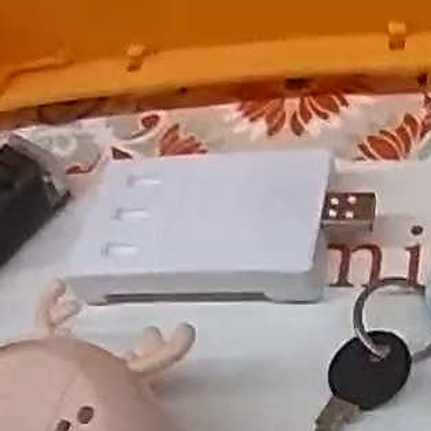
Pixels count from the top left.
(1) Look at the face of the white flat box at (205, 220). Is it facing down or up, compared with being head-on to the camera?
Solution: Up
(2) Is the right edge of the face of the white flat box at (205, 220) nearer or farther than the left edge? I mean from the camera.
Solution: Nearer
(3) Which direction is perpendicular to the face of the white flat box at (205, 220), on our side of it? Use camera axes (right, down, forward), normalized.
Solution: [-0.26, -0.67, -0.70]
